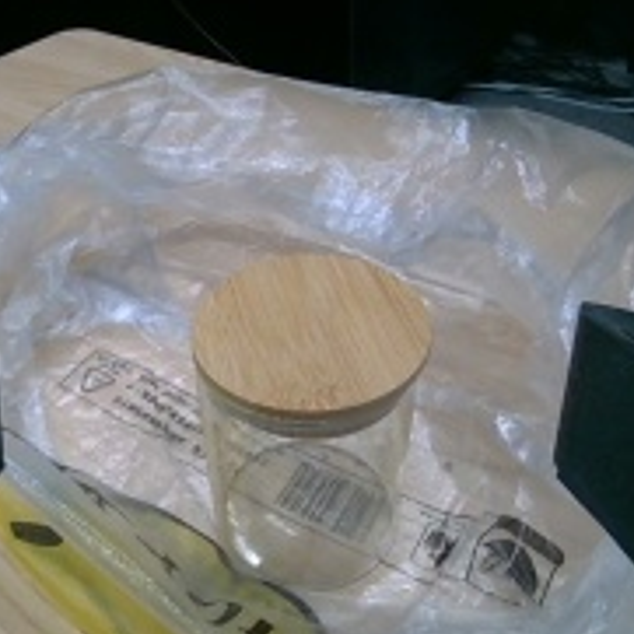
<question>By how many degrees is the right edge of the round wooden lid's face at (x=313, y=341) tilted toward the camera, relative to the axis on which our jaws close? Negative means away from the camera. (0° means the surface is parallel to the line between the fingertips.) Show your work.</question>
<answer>Normal (right, down, forward): [-0.01, -0.76, -0.65]
Line between the fingertips: [0.99, 0.00, 0.14]
Result: 6</answer>
